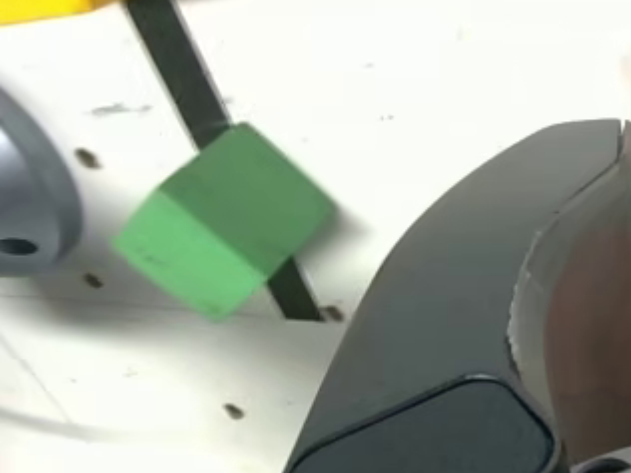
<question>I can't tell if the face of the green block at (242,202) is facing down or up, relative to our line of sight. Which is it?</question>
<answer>up</answer>
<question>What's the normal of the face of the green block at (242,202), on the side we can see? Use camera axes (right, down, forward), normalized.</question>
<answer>x=0.47, y=-0.43, z=-0.77</answer>
